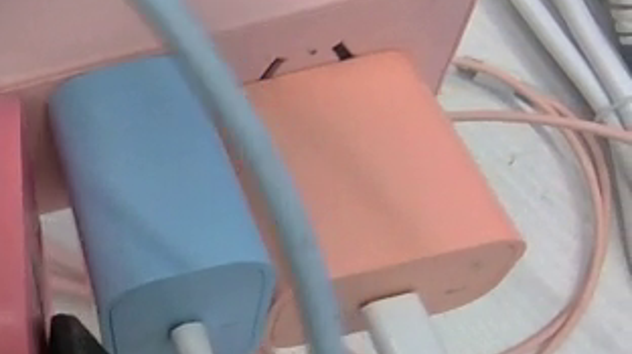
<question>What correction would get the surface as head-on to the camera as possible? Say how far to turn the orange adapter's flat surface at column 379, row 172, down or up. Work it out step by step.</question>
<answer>Normal (right, down, forward): [0.11, -0.53, -0.84]
Result: Turn it 33 degrees down</answer>
